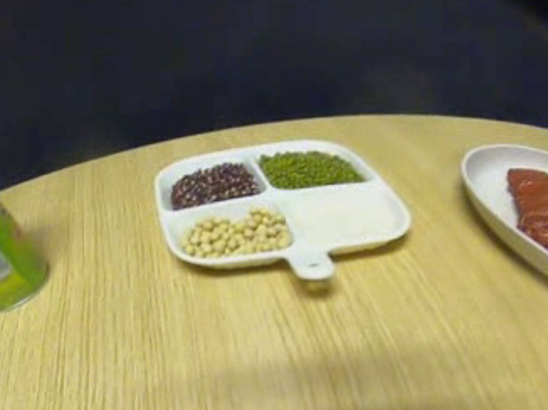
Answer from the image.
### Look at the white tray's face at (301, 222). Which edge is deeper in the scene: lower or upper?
Upper

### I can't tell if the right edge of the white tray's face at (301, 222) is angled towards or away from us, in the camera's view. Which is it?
Towards

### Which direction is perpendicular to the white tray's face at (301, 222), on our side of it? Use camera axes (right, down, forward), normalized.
x=-0.20, y=-0.82, z=-0.53

